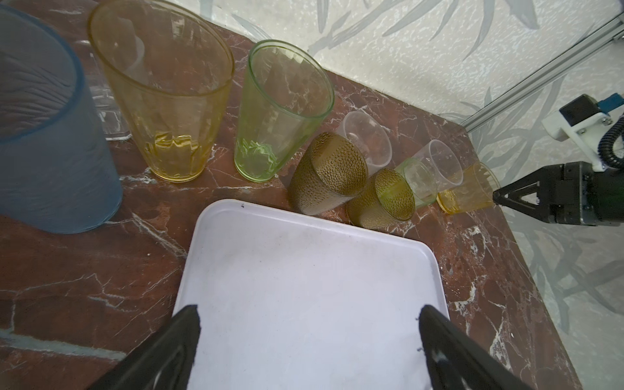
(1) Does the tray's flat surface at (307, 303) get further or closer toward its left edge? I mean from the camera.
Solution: Closer
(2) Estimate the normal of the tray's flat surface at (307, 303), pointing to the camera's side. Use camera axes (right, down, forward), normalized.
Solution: [0.46, -0.39, -0.80]
